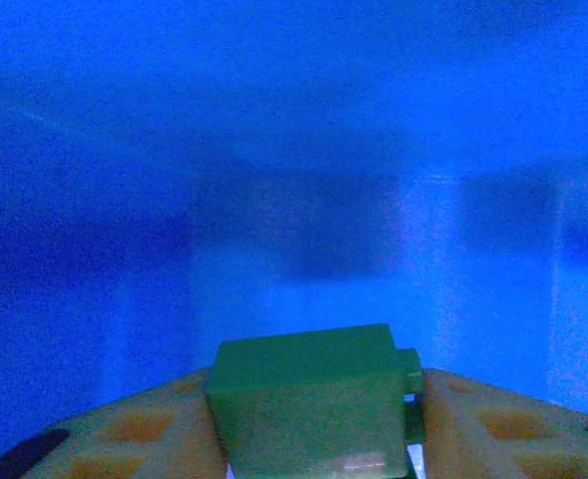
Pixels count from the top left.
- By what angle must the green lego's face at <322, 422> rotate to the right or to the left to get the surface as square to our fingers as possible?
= turn it left by 4 degrees
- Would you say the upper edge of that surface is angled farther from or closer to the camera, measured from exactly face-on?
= closer
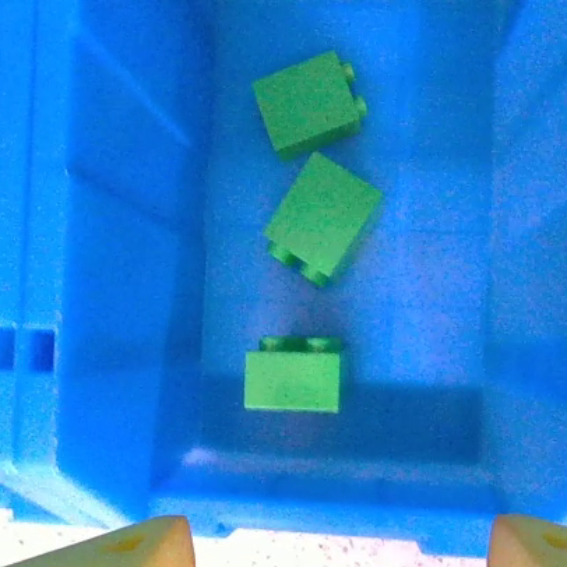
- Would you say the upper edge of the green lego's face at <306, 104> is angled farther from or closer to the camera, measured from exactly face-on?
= farther
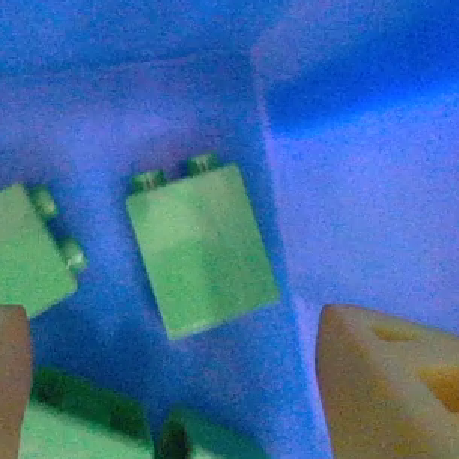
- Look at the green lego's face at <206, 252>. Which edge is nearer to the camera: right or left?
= left
